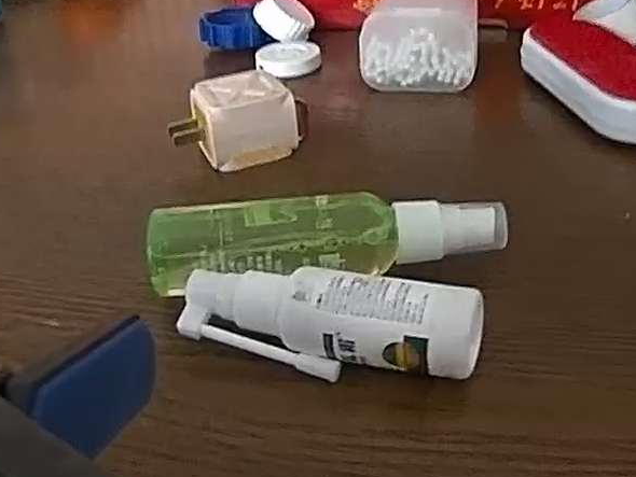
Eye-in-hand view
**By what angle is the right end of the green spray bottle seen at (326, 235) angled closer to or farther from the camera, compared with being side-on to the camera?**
2 degrees farther from the camera

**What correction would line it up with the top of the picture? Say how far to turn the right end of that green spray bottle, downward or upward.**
Turn it 1 degree downward

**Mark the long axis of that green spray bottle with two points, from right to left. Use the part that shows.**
(506, 229) and (146, 237)

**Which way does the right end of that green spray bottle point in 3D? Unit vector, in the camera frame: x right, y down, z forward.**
x=1.00, y=-0.02, z=0.03

